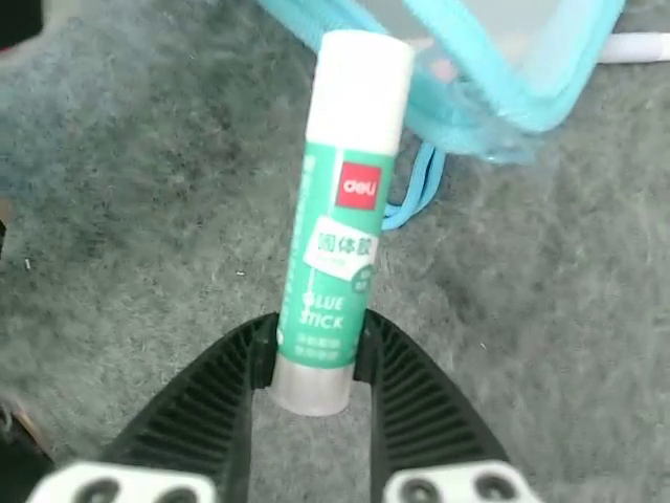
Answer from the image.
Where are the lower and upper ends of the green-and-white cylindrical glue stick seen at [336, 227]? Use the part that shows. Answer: [304, 415] and [369, 32]
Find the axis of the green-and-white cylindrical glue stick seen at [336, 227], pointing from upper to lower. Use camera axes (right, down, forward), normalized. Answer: [-0.16, 0.96, 0.21]
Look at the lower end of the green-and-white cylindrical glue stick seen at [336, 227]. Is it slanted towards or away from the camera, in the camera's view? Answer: Away
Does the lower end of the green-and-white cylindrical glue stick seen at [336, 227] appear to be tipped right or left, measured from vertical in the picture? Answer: Left
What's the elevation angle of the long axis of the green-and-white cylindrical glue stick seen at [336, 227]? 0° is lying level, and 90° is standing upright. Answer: 3°
